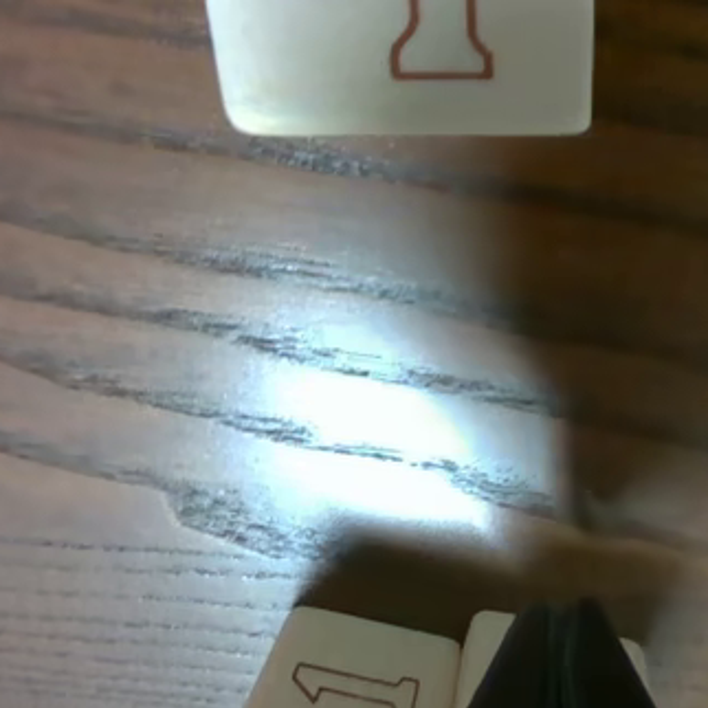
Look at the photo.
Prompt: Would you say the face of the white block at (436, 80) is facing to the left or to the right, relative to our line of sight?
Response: Left.

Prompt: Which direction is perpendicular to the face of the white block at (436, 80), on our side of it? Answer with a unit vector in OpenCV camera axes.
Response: x=-0.26, y=0.43, z=-0.86

